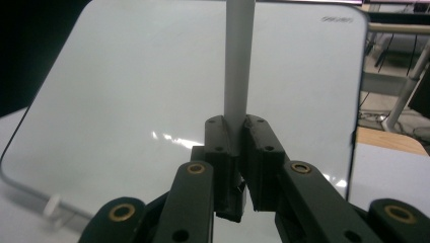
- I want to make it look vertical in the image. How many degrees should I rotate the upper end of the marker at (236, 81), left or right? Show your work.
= Ends: upper (239, 0); lower (234, 154)
Result: Turn it 2° left.
